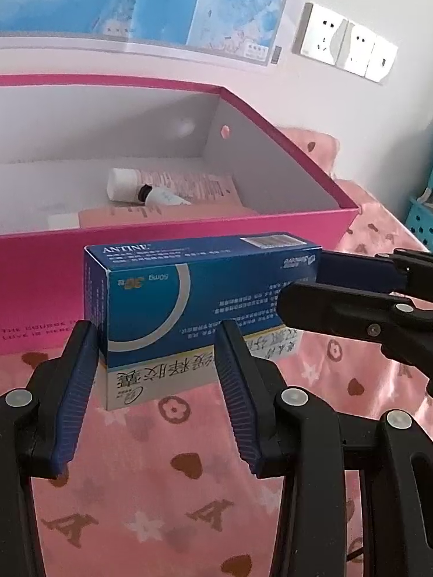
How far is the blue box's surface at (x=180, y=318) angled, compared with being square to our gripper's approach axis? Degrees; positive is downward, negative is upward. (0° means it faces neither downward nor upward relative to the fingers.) 2
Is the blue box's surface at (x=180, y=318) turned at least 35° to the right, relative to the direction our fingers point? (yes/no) No.
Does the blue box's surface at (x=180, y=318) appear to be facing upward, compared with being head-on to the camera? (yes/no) No.
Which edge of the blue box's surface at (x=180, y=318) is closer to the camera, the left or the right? The left edge.
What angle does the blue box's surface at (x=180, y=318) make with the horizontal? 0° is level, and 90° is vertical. 64°.
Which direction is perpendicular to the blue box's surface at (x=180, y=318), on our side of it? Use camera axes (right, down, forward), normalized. (0.57, 0.38, -0.73)
